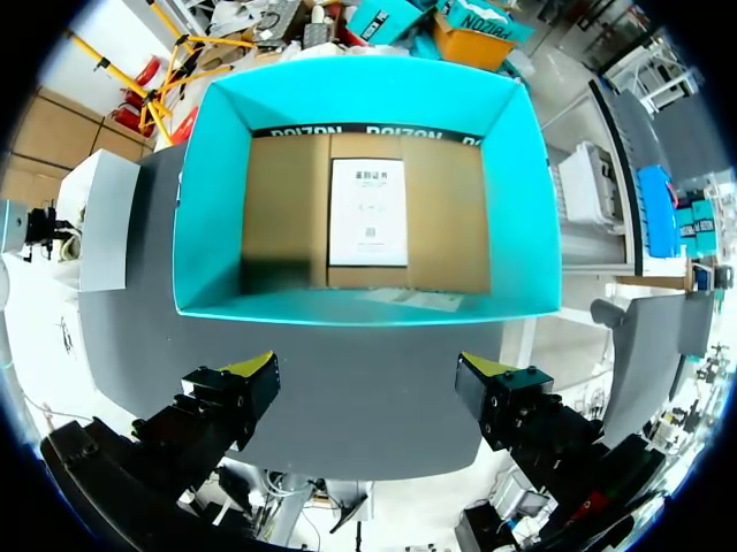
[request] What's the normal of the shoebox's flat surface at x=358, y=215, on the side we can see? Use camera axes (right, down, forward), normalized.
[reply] x=0.01, y=0.03, z=-1.00
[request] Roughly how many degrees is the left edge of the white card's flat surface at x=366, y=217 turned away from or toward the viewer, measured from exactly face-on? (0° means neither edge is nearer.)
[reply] 0 degrees
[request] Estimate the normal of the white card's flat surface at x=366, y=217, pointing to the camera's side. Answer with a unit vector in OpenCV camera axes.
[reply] x=0.01, y=0.02, z=-1.00
